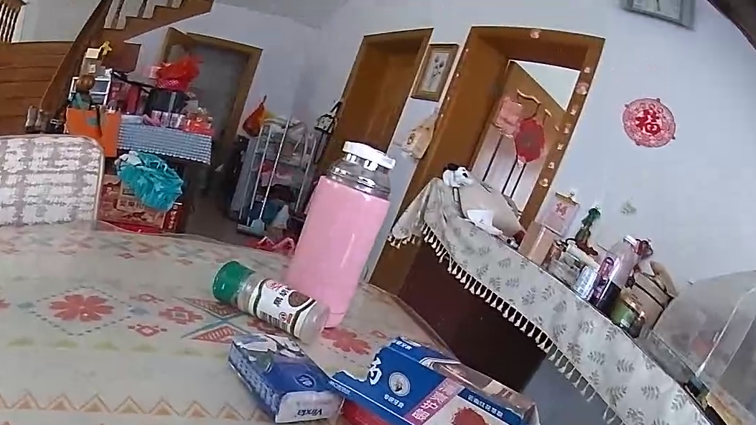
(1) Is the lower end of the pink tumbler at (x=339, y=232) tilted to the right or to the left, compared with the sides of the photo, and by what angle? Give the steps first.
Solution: Ends: lower (x=307, y=319); upper (x=371, y=147)
Result: 20 degrees to the left
